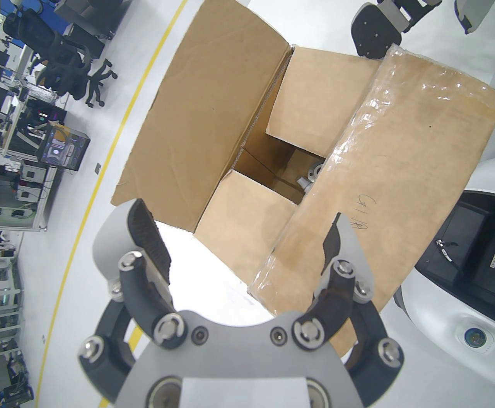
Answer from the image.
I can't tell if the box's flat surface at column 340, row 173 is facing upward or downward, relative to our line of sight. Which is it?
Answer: Up
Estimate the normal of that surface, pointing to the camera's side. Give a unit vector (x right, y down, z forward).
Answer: x=-0.45, y=-0.12, z=-0.88
